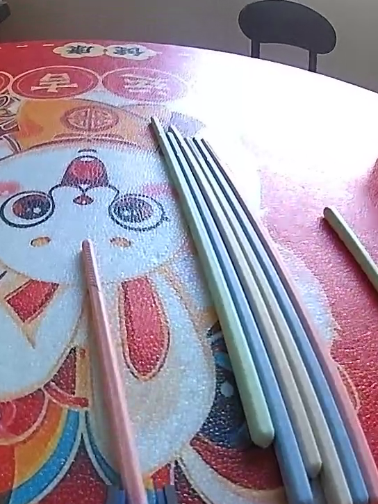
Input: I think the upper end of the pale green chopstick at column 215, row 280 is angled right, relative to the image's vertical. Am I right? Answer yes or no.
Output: No
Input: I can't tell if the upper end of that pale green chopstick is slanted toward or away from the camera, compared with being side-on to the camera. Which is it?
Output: Away
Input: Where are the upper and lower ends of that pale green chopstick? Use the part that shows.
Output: column 152, row 118 and column 265, row 447
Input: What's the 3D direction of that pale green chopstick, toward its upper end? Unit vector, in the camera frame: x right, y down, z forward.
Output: [-0.21, -0.68, 0.70]
